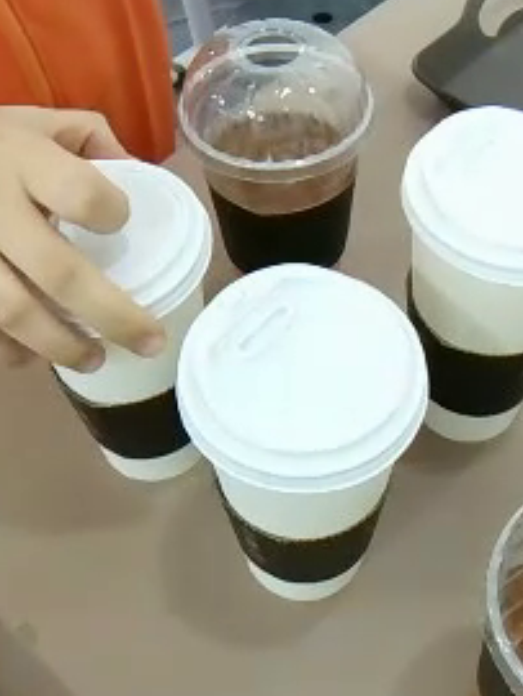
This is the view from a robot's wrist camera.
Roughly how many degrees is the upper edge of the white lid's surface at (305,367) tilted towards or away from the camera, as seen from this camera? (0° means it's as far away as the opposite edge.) away by 30 degrees
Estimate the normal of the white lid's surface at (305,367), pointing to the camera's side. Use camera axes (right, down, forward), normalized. [-0.01, -0.52, -0.85]
